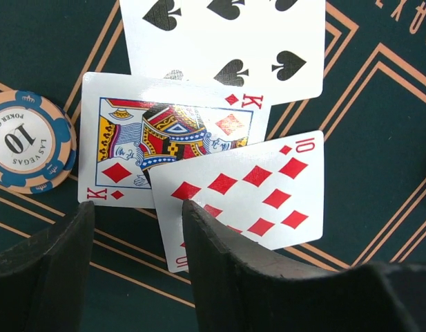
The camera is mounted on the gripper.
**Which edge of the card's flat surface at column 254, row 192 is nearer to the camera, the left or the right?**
Left

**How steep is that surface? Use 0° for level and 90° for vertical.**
0°

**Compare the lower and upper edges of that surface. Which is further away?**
Lower

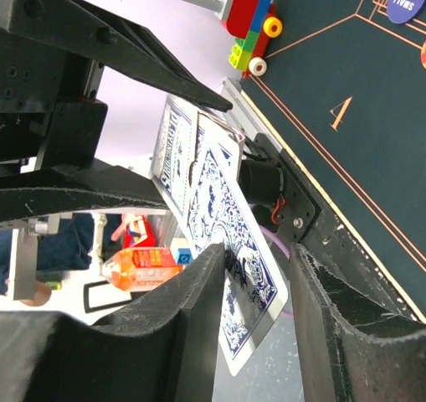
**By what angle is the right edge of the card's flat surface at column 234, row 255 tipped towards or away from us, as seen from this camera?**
Towards by 60°

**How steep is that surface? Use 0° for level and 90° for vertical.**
4°

